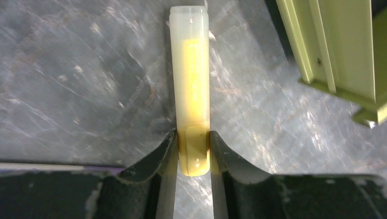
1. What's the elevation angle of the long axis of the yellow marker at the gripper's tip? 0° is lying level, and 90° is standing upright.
2 degrees
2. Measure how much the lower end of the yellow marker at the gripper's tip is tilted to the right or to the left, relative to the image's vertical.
right by 2 degrees
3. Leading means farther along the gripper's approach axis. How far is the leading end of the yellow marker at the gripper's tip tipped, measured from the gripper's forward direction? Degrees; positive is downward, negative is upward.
-59
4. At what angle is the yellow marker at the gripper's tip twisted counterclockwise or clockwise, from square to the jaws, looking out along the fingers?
CCW by 1 degree
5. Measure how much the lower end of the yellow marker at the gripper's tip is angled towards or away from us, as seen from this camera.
away by 18 degrees
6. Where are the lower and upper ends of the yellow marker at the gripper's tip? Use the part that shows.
<194, 175> and <188, 6>
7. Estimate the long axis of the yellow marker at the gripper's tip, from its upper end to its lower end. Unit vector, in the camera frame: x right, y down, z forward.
[0.03, 0.94, 0.34]
